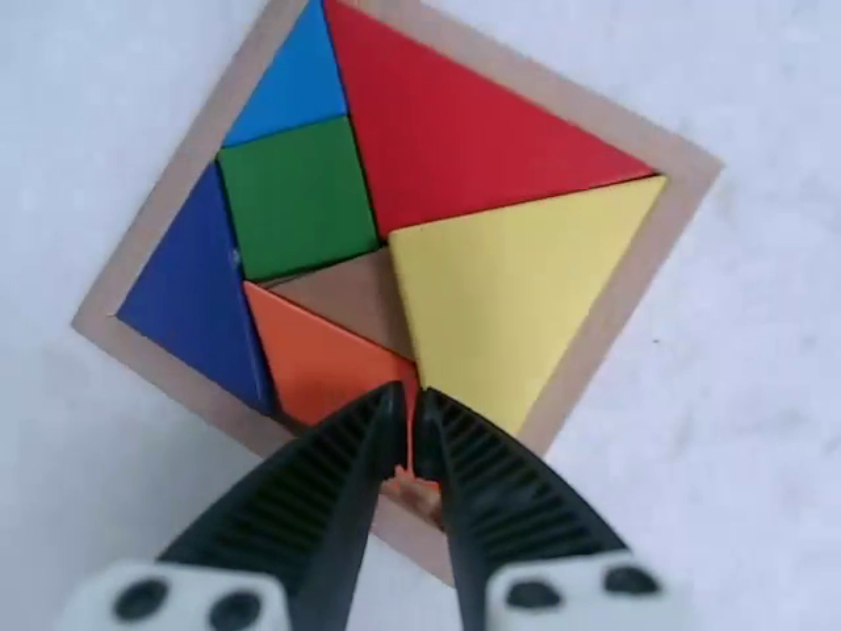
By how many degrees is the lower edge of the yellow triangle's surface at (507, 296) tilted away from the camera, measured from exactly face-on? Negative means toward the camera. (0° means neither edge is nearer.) -4
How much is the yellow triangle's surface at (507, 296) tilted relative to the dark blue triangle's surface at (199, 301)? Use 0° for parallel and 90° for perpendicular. 5°.
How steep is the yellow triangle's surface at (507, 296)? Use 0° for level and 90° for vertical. 2°.
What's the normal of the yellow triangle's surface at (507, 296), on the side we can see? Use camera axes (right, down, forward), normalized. x=-0.07, y=-0.04, z=-1.00
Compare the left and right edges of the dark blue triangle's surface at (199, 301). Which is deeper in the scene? Left.
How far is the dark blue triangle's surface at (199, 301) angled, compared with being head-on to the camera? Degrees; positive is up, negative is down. 3
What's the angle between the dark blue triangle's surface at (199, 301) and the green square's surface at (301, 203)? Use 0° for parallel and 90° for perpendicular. 2°.
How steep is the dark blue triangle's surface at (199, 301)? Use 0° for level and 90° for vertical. 3°.
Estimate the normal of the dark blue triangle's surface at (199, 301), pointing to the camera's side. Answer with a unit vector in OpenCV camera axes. x=-0.16, y=-0.02, z=-0.99
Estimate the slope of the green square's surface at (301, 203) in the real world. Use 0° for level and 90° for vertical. 1°.
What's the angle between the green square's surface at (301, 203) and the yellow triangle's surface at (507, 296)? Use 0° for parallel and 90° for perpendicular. 3°.
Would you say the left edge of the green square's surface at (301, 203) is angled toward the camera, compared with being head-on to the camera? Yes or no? No.
